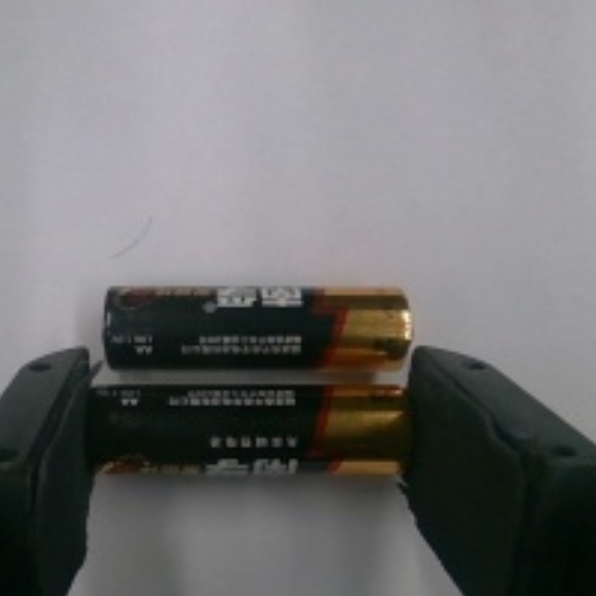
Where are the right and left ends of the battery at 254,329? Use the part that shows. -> 410,332 and 105,326
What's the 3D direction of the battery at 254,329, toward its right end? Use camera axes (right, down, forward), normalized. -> x=0.99, y=0.02, z=0.15
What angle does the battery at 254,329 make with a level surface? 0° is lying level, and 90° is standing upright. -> 0°.
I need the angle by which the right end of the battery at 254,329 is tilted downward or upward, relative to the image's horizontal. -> 1° down.
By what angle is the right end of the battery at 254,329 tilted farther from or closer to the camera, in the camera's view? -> 5° farther.
